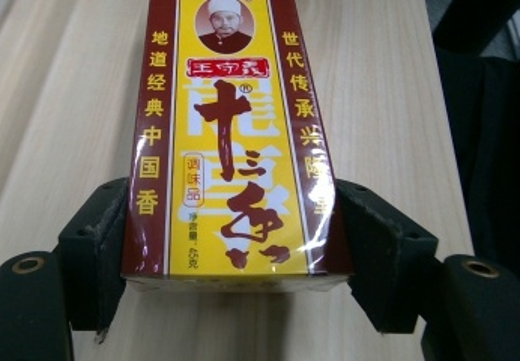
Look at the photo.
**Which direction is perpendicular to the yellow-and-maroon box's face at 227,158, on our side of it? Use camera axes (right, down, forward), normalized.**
(0.17, -0.40, -0.90)

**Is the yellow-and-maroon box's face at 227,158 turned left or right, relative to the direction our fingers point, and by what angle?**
right by 1 deg

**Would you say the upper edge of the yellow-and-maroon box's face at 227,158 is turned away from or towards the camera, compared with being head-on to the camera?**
away from the camera

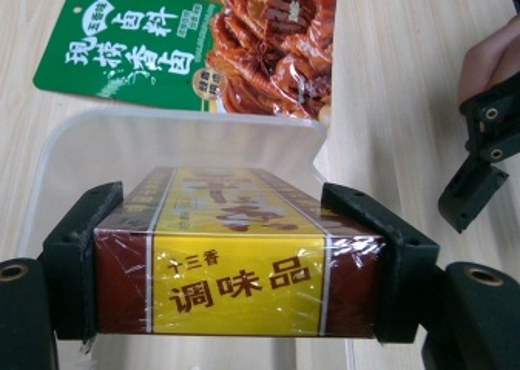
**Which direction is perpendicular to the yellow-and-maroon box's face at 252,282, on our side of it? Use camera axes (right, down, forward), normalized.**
(0.20, 0.20, -0.96)

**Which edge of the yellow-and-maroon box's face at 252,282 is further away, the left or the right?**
the right edge

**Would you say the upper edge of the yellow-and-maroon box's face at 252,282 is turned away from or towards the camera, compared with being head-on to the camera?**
towards the camera

